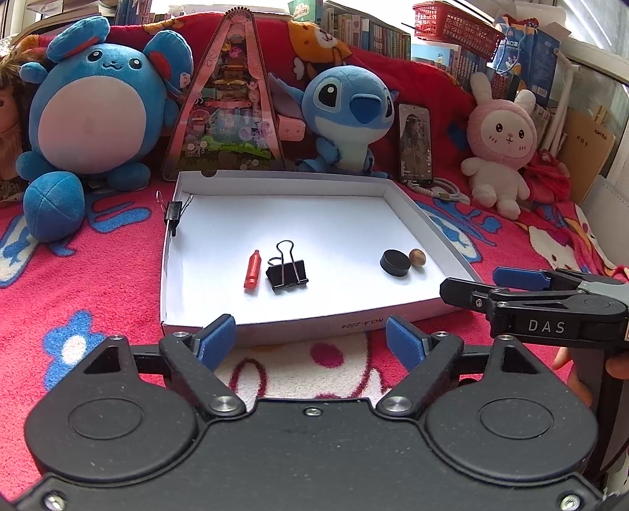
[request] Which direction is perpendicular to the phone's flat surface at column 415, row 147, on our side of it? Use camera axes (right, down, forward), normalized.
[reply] x=0.22, y=0.19, z=-0.96
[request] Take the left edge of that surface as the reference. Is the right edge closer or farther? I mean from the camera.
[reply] farther
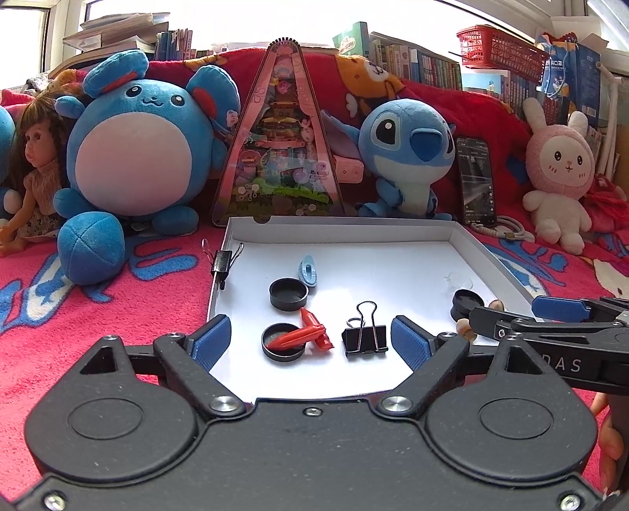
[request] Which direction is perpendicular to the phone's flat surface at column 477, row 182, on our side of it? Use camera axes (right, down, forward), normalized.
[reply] x=0.04, y=0.05, z=-1.00
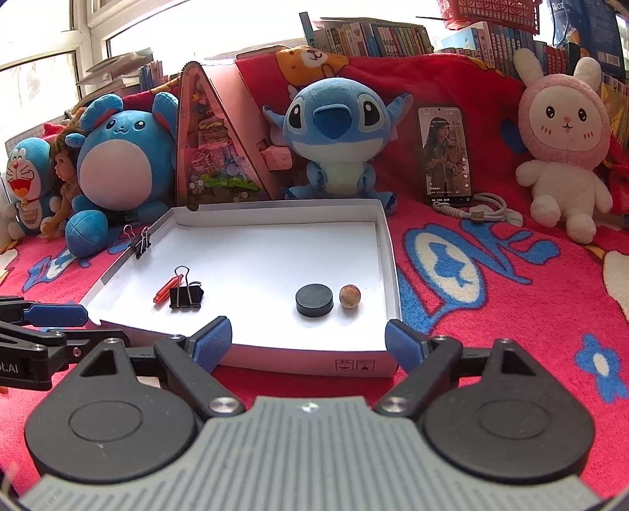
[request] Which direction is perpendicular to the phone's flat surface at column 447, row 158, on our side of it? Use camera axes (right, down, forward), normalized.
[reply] x=-0.28, y=0.09, z=-0.96
